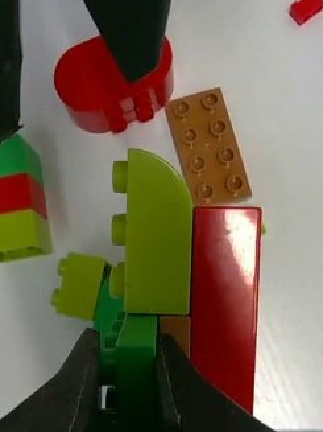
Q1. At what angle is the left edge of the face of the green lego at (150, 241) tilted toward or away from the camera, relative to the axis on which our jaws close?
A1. 5° away

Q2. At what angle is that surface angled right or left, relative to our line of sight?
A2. 3° left

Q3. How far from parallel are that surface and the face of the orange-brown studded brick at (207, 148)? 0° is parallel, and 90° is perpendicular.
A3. 13°

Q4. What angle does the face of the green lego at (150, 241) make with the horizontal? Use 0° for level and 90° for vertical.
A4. 12°

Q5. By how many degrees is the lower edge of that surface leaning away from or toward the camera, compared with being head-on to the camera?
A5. 2° away

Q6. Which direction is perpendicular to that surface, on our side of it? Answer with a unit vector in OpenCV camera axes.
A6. (-0.03, 0.00, -1.00)

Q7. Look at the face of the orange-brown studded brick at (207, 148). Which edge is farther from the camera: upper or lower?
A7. upper

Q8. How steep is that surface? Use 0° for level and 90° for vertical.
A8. 1°

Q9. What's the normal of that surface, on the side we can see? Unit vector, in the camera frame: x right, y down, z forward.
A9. (-0.04, -0.23, -0.97)

